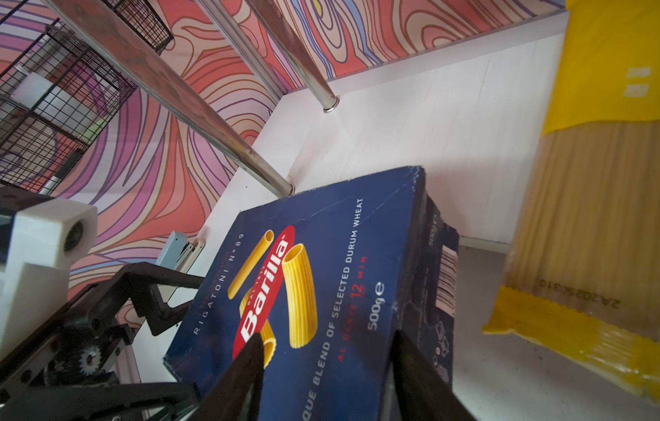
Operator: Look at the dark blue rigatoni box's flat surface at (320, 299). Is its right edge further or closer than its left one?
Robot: closer
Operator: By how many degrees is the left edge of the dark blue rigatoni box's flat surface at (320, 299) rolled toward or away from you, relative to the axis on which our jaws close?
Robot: 40 degrees away
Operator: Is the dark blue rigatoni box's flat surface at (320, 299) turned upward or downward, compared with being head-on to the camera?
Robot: up
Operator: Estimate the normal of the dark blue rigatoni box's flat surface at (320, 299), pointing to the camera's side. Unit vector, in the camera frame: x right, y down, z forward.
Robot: (-0.62, -0.54, -0.57)
